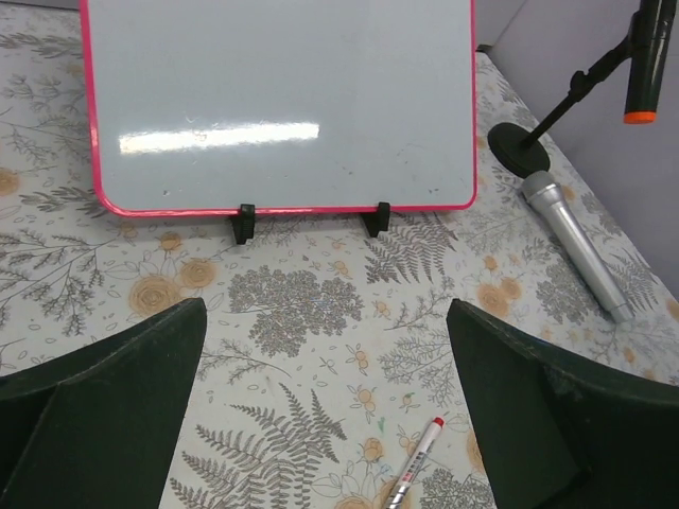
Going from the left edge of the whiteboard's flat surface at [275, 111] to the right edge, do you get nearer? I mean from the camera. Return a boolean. False
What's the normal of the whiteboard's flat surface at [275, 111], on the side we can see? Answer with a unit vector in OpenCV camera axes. x=0.50, y=0.03, z=-0.87
